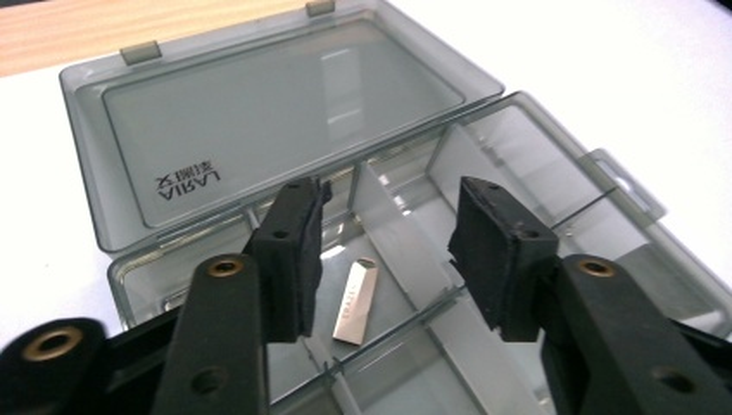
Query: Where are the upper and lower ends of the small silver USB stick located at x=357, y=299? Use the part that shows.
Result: x=367, y=257 and x=346, y=342
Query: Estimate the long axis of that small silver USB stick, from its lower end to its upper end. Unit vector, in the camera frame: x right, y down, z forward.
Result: (0.23, -0.81, 0.54)
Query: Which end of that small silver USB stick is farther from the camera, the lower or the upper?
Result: upper
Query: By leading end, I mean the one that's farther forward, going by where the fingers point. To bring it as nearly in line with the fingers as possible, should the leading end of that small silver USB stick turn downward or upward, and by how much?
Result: turn it down by 39 degrees
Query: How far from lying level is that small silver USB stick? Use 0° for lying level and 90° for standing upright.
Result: 3 degrees
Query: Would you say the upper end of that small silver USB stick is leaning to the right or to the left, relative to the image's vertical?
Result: right
